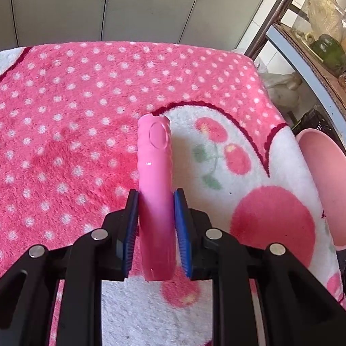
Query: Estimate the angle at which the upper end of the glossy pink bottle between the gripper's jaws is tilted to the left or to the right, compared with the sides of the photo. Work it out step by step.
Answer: Ends: upper x=153, y=113; lower x=159, y=281
Result: left by 2 degrees
